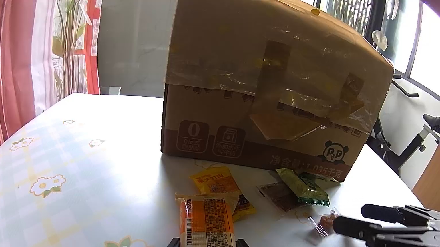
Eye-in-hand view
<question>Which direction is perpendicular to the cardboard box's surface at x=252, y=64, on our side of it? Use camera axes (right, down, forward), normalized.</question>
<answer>(0.06, 0.40, -0.91)</answer>
